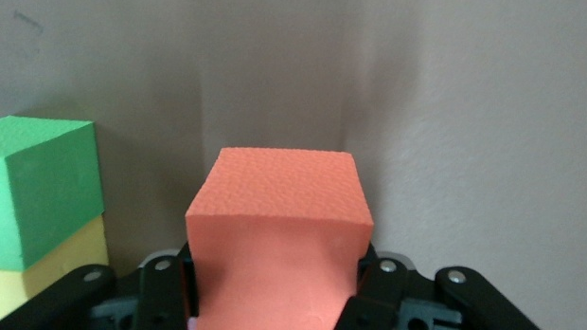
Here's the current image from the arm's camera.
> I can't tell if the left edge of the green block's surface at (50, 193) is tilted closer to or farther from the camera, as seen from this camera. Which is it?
closer
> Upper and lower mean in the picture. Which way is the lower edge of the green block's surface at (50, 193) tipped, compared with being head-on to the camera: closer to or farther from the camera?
farther
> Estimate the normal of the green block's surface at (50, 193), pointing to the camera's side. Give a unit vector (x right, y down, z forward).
x=0.98, y=0.08, z=-0.18
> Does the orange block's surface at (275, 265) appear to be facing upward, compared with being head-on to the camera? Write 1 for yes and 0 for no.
0
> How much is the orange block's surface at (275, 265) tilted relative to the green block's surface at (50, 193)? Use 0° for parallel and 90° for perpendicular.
80°
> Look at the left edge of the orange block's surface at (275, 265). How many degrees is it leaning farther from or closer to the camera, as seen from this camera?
farther by 4°
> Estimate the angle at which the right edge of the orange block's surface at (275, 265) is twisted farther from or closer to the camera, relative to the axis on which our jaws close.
farther by 1°
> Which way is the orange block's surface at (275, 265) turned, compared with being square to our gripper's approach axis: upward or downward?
down
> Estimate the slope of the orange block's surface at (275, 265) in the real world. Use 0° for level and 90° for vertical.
10°
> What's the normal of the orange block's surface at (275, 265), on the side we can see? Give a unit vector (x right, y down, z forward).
x=-0.02, y=0.42, z=-0.91
